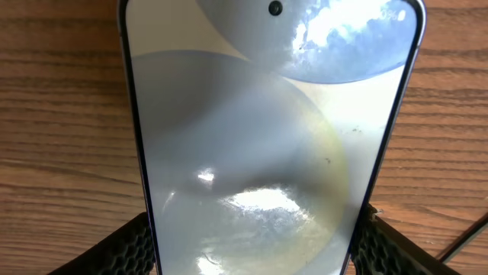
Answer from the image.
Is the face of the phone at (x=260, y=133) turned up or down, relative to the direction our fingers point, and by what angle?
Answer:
2° up
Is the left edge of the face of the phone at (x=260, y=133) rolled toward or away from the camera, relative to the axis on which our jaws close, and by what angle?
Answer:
1° toward
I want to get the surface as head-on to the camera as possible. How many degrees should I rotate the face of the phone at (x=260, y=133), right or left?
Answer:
Turn it 4° left
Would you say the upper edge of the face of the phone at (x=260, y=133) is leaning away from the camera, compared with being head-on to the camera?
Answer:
No
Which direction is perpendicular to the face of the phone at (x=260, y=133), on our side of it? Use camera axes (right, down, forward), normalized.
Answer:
x=0.01, y=0.41, z=-0.91
